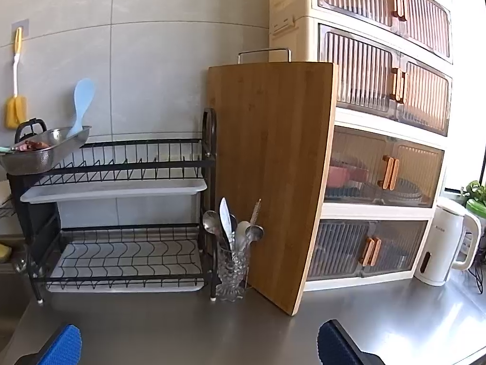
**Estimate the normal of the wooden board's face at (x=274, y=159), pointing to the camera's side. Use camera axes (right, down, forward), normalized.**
[-0.75, 0.12, -0.65]

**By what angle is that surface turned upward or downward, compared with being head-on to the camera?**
5 degrees downward

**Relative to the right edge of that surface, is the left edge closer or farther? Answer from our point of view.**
Farther

